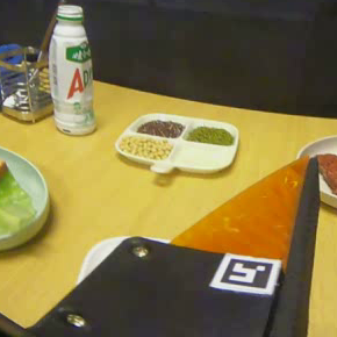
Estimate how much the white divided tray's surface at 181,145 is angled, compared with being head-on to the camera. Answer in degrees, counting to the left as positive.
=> 3
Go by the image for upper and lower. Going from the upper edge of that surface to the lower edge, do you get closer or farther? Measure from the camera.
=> Closer.
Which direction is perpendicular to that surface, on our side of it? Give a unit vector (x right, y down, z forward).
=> x=-0.05, y=-0.82, z=-0.56
